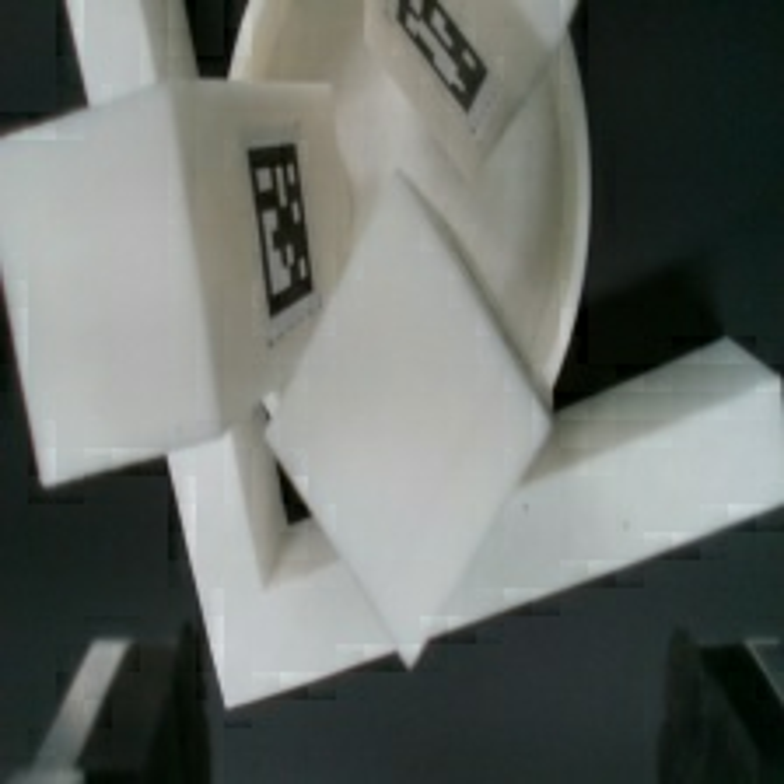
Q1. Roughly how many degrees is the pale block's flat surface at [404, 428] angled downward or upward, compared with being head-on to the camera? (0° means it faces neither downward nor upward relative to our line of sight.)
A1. 16 degrees downward

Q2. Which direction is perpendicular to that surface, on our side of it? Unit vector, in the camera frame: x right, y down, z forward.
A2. x=-0.10, y=0.23, z=-0.97

